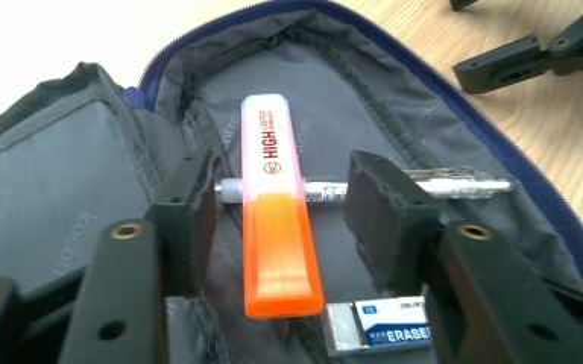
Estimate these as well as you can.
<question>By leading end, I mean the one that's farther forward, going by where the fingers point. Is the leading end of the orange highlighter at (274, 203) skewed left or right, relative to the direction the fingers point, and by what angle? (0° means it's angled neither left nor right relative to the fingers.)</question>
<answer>Left by 3 deg</answer>
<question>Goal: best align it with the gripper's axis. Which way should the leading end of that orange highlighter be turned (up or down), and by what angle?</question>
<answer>Turn it down by 29 deg</answer>
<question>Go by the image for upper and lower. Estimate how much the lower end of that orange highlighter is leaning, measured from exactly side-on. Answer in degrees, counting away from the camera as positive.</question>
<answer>-45</answer>
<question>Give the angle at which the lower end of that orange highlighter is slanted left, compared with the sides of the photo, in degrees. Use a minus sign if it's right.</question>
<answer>-6</answer>
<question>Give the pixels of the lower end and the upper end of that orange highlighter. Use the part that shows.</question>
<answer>(286, 317) and (263, 94)</answer>
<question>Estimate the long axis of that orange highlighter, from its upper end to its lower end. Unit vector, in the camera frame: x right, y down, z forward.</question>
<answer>x=0.12, y=0.72, z=-0.68</answer>
